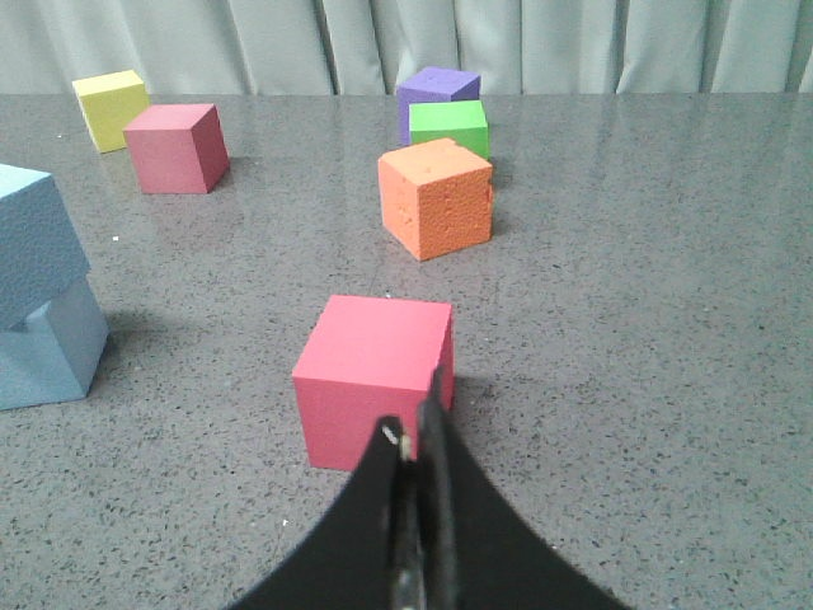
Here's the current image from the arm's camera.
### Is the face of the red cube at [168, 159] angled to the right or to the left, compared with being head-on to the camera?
Left

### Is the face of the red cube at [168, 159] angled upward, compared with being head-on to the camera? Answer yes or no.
No

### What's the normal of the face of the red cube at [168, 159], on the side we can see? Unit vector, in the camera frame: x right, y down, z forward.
x=-0.09, y=0.60, z=-0.79

